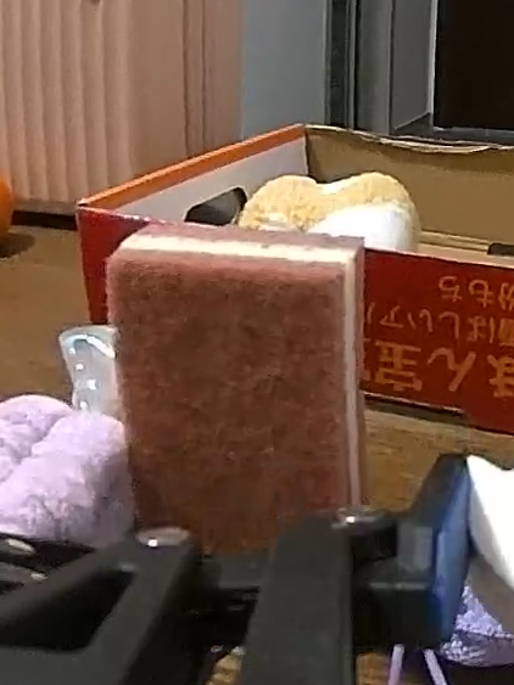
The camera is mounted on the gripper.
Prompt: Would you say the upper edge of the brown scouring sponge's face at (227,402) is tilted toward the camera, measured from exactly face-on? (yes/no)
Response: yes

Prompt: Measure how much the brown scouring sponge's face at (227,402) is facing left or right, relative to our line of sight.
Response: 22° left

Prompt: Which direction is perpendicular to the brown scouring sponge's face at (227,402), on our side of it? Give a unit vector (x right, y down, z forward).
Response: x=-0.32, y=0.36, z=-0.88

